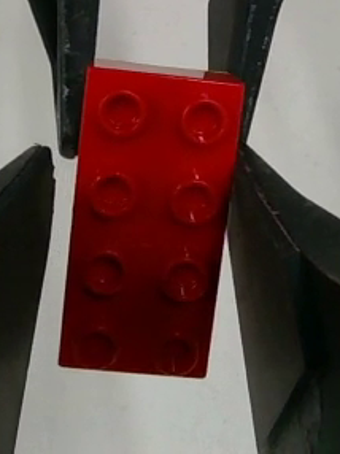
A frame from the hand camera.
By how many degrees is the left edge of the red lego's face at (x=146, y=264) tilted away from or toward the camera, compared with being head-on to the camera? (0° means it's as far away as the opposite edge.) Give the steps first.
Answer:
Normal (right, down, forward): x=0.08, y=0.33, z=-0.94
Result: toward by 3°
